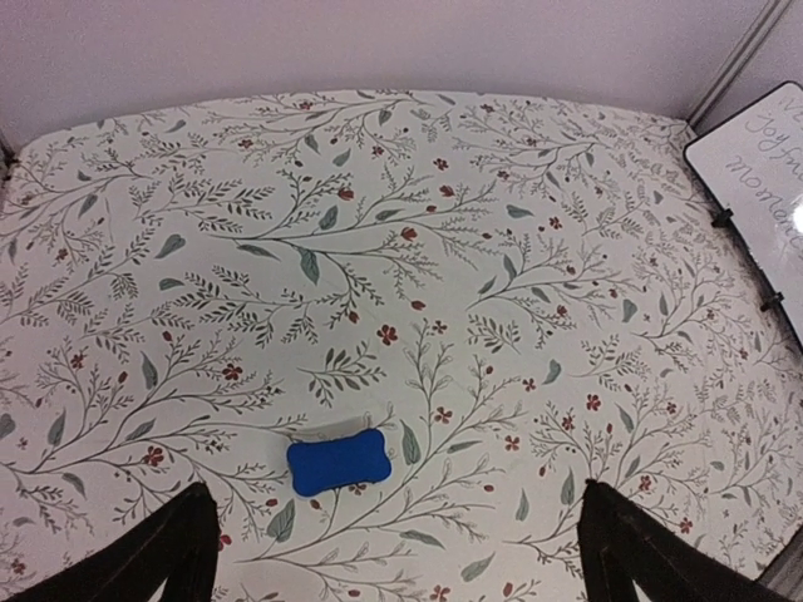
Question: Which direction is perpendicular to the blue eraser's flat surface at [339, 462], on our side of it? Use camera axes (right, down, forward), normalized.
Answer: [0.20, -0.41, -0.89]

